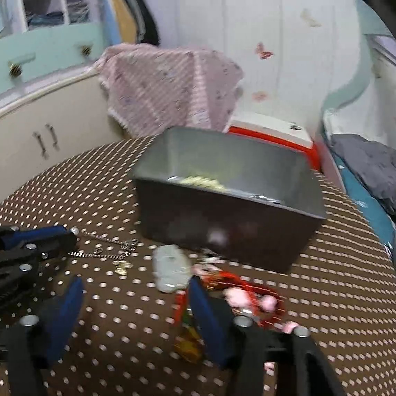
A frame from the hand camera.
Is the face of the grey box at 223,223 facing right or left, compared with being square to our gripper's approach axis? Left.
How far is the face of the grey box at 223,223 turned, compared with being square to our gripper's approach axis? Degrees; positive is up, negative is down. -36
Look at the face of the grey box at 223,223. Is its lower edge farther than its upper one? Yes.
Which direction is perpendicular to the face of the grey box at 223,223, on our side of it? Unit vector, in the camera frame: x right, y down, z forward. (-0.22, 0.61, -0.76)
